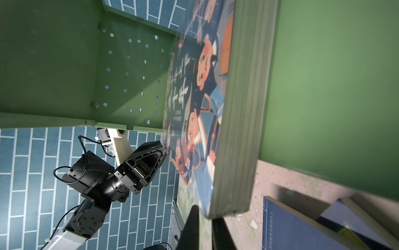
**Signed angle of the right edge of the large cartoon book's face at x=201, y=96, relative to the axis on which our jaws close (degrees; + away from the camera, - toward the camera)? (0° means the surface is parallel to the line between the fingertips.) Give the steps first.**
Normal (right, down, forward): [-0.93, -0.11, -0.36]
Line between the fingertips: [1.00, 0.00, -0.01]
Result: -67

